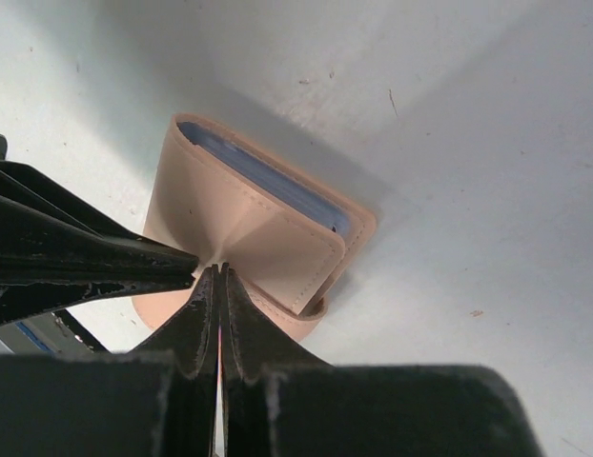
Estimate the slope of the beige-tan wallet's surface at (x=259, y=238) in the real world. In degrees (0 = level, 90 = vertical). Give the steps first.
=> Normal (right, down, forward): (-0.36, 0.40, -0.84)
Up: (-0.35, 0.51, -0.78)
Result: 7 deg.
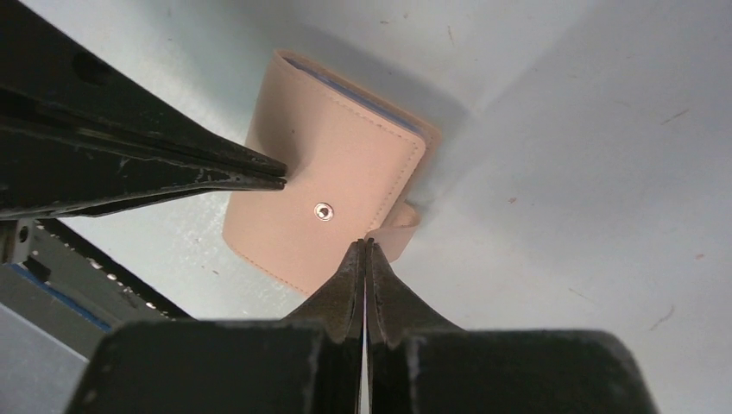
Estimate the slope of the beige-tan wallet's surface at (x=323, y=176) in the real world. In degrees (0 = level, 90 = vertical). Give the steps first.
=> Normal (right, down, forward): (-0.30, 0.43, -0.85)
Up: (-0.21, 0.48, -0.85)
Result: 6 deg.
